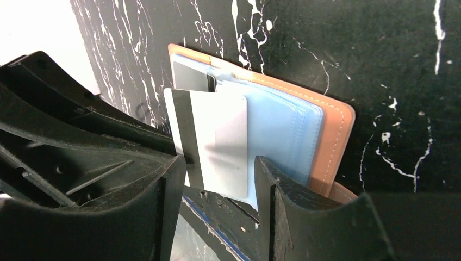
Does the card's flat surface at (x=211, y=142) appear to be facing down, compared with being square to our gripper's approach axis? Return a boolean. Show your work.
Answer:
Normal (right, down, forward): (-0.28, 0.51, -0.81)
Fingers: (-0.01, -0.76, 0.65)
Result: False
